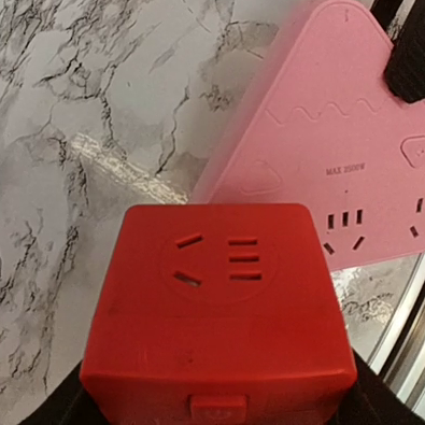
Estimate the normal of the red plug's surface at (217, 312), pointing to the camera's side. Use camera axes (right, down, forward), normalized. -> (-0.01, -0.80, -0.61)
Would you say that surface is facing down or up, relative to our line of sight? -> Up.
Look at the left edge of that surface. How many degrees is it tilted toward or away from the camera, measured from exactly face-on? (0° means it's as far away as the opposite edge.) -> 0 deg.
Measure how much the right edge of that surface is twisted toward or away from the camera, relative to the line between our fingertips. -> 1 deg away.
